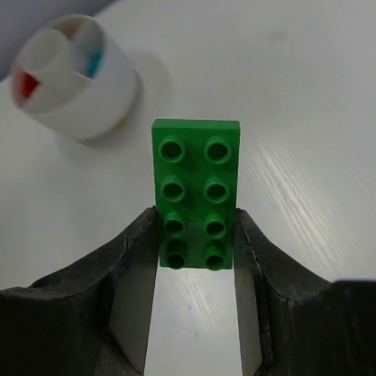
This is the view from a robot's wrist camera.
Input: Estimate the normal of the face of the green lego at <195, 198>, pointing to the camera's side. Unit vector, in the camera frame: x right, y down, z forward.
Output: (-0.09, 0.44, -0.89)
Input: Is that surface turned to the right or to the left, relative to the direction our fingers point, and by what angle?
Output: to the left by 2°
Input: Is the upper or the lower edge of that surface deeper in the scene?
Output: the lower edge
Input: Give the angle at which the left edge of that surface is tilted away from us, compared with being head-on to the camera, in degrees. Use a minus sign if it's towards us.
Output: 5
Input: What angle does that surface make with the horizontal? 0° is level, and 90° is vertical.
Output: 47°
